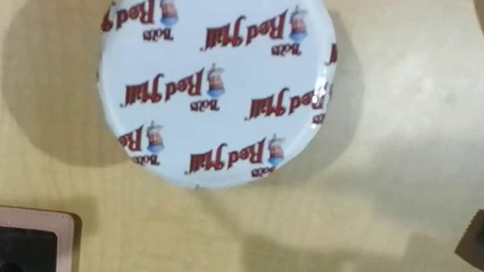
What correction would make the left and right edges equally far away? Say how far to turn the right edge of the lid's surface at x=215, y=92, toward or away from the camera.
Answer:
turn it toward the camera by 8°
